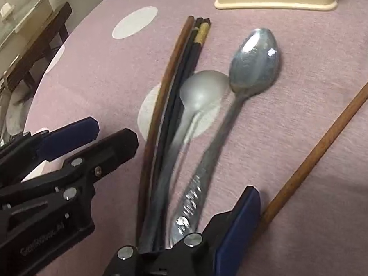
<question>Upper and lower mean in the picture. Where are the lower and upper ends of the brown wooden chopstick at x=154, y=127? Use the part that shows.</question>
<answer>x=140, y=243 and x=191, y=15</answer>
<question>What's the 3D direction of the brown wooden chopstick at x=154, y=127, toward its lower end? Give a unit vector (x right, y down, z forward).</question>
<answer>[-0.14, 0.86, -0.49]</answer>
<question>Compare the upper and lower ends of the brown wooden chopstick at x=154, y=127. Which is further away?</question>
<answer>the upper end</answer>
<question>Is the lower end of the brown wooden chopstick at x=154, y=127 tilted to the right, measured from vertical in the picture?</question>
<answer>no</answer>
